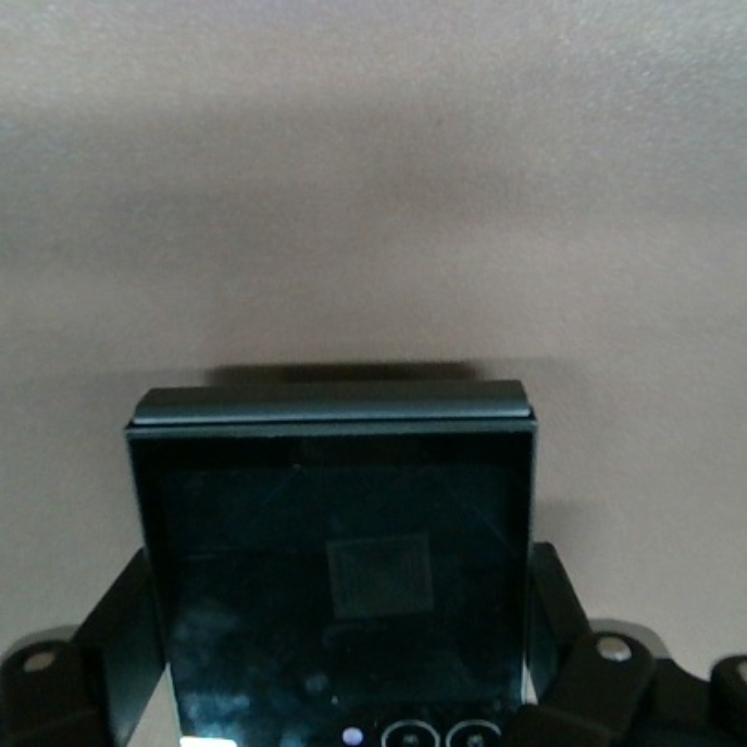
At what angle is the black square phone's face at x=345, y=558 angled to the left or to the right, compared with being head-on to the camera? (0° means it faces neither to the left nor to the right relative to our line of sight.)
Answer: 3 degrees left
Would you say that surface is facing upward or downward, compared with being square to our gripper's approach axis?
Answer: down
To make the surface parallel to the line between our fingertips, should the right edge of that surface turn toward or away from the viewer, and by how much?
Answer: 0 degrees
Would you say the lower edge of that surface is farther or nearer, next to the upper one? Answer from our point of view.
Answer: farther
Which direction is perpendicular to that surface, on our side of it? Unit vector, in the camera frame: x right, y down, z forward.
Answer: x=-0.01, y=0.37, z=-0.93
